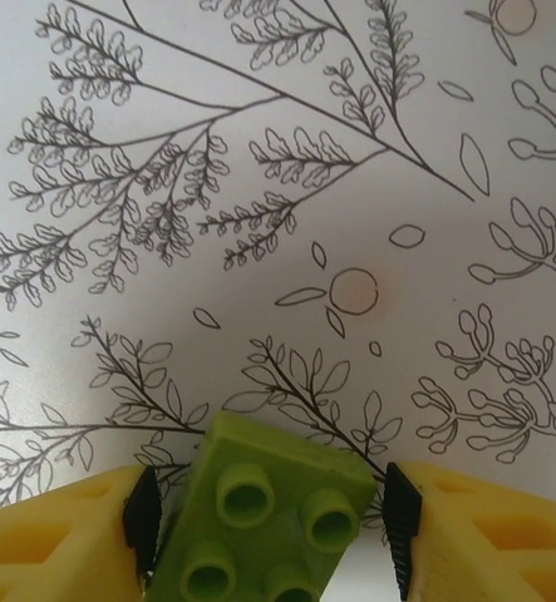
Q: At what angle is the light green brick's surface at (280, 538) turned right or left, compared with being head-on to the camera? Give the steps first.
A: Normal (right, down, forward): x=0.08, y=0.20, z=-0.98
Result: 6 degrees right
